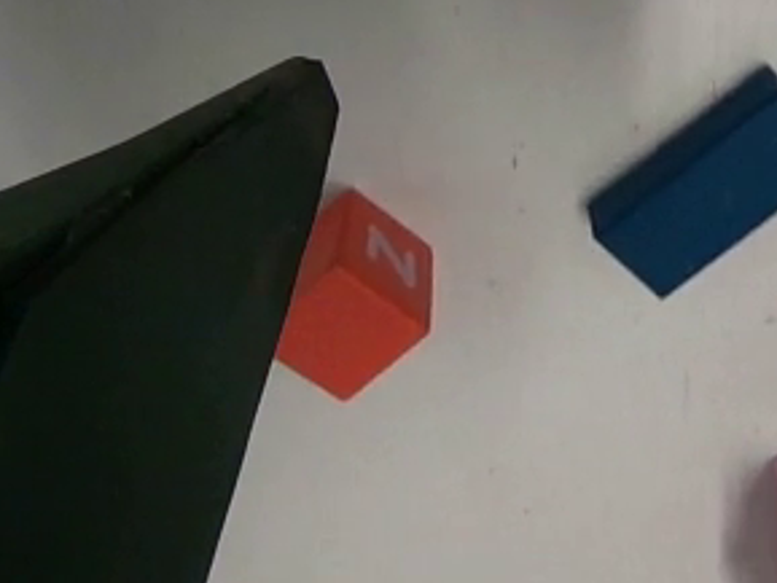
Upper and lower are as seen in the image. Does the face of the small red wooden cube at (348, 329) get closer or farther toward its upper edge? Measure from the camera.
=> Closer.
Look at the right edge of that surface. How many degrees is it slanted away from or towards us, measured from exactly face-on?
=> 5° towards.
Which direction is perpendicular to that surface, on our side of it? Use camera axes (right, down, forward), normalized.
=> (-0.04, 0.62, -0.78)
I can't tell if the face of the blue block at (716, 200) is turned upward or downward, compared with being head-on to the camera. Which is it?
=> Down.
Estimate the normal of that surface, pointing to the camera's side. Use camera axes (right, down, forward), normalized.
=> (-0.05, 0.61, -0.79)
